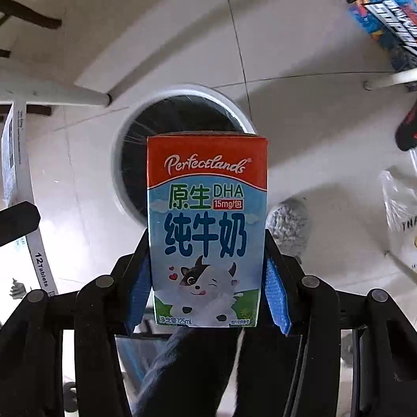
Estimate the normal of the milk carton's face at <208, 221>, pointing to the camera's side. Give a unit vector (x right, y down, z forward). [0.00, 0.12, -0.99]
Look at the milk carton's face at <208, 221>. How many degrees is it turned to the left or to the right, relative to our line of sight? 0 degrees.
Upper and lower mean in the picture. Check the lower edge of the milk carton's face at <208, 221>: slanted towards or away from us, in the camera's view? Away.
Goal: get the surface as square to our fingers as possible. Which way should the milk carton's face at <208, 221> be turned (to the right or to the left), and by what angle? 0 degrees.
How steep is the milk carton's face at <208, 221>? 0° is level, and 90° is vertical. 16 degrees.
